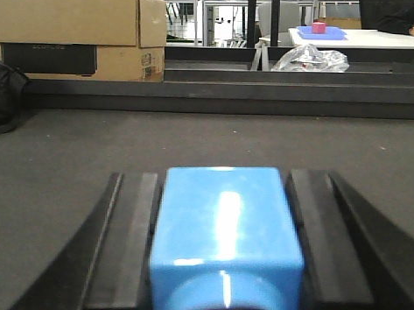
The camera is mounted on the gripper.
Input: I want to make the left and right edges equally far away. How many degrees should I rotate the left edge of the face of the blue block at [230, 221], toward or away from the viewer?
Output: Turn it 2 degrees away from the viewer
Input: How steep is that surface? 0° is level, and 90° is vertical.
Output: 5 degrees
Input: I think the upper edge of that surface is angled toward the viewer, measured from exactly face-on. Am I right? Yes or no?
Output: No
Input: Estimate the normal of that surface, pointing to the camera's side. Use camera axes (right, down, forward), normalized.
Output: [0.00, -0.87, -0.48]
